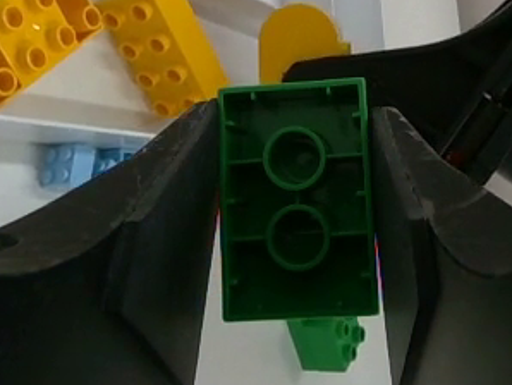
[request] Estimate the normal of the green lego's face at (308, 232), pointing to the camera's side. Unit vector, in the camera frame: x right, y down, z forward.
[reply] [-0.20, -0.11, -0.97]
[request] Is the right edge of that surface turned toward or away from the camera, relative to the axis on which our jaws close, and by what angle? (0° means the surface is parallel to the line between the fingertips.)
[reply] 5° toward the camera
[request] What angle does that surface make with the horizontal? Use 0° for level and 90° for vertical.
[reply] 69°
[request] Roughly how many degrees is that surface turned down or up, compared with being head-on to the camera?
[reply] 3° up
